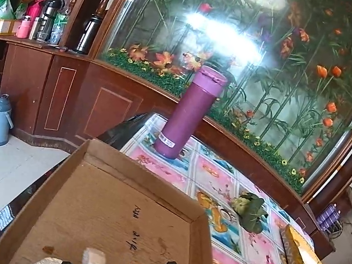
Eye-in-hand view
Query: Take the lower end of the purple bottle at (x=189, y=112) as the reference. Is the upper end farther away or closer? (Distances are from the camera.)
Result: Closer
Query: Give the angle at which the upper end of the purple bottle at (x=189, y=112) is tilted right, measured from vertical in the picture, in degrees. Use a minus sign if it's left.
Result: 32
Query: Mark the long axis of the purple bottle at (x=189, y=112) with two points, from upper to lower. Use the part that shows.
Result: (x=215, y=70) and (x=162, y=155)
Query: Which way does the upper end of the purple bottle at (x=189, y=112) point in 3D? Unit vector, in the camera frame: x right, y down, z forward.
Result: x=0.52, y=-0.81, z=-0.28
